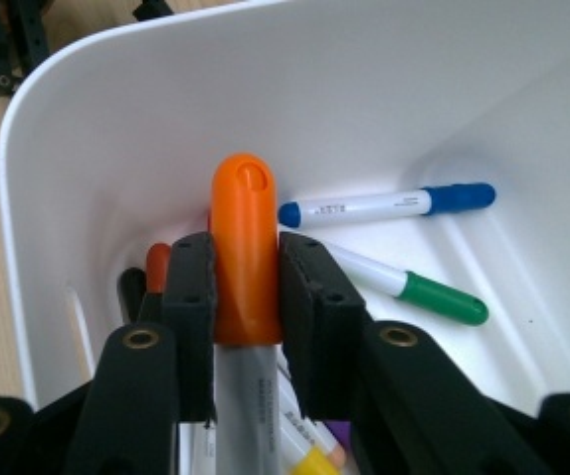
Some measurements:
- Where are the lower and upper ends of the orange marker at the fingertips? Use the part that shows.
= (x=247, y=345) and (x=244, y=154)
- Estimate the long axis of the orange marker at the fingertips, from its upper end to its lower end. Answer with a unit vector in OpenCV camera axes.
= (0.05, 0.95, -0.31)
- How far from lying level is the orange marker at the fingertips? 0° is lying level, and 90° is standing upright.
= 2°.
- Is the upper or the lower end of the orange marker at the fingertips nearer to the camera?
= Lower.
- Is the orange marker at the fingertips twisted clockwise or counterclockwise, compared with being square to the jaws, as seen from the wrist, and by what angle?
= 0°.
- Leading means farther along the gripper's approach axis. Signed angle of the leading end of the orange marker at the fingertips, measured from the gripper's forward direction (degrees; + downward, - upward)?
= -54
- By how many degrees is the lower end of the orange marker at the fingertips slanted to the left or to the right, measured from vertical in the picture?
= Right by 1°.
